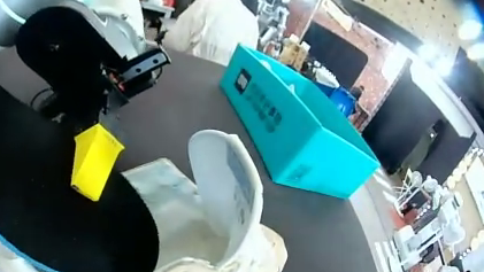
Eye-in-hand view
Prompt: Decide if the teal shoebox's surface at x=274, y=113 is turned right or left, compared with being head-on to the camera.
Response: Left.

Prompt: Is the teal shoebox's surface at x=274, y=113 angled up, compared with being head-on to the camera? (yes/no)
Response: Yes.

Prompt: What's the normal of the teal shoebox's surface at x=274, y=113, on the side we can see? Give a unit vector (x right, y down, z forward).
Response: [-0.79, -0.22, -0.57]

